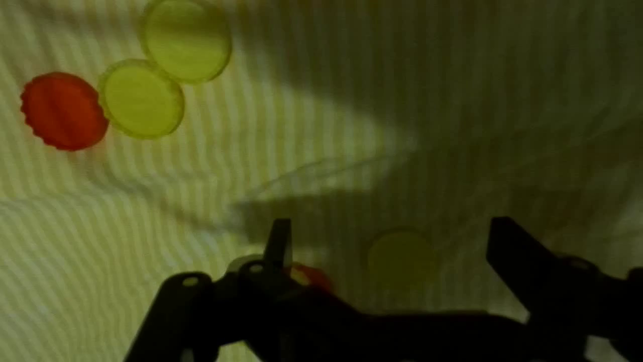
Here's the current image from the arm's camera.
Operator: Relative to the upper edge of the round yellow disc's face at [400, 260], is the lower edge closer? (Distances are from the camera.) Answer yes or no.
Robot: No
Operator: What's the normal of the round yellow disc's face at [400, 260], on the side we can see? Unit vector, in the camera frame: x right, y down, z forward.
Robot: [-0.08, 0.38, -0.92]
